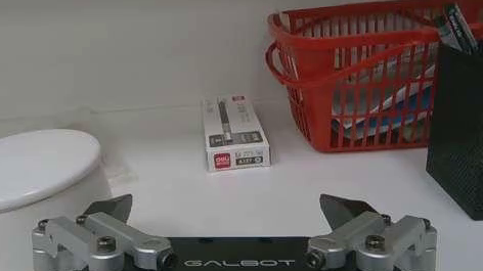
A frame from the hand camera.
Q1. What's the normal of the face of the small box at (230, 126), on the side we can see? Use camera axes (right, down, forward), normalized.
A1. [-0.08, -0.90, -0.43]

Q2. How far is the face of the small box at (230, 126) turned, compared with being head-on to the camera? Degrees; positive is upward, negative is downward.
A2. 66

